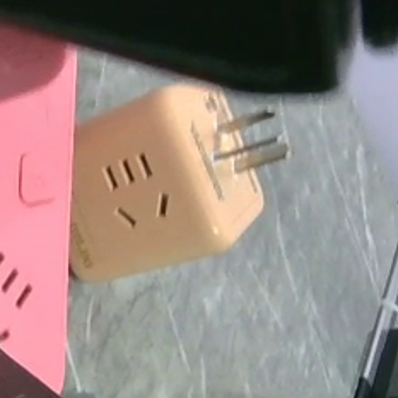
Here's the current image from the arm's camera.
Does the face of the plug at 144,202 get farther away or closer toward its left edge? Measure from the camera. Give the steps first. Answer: Normal (right, down, forward): x=-0.30, y=0.27, z=-0.91
Result: farther away
